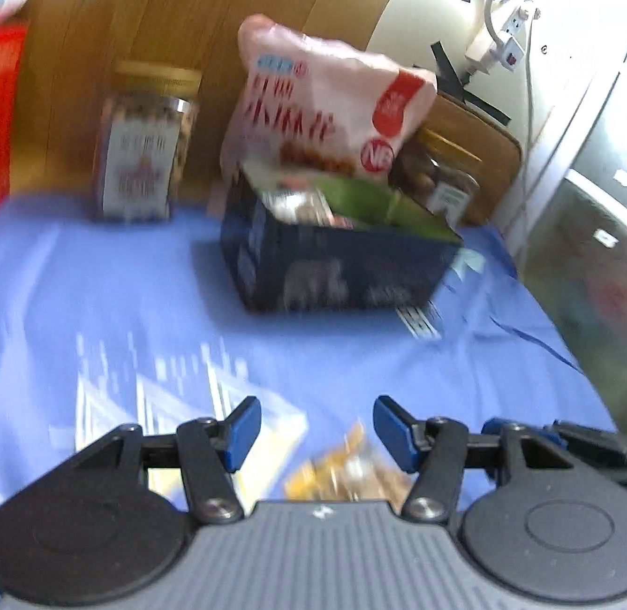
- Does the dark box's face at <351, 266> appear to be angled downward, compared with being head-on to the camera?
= Yes.
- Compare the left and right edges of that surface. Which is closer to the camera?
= Left.
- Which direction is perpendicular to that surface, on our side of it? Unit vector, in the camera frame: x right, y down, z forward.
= x=0.41, y=0.62, z=-0.67
